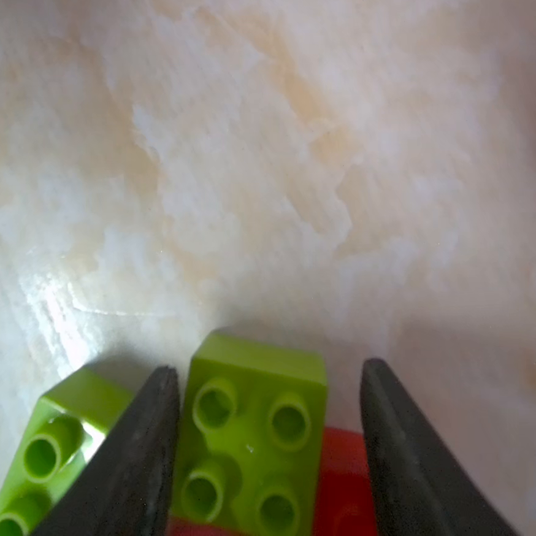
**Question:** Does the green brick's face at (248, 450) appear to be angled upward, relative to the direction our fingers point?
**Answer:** Yes

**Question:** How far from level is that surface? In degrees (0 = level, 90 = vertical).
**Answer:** 3°

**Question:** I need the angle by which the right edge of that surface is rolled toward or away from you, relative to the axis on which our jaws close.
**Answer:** 5° toward

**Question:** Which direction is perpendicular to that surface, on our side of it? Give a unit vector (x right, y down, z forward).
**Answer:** (-0.10, 0.05, -0.99)

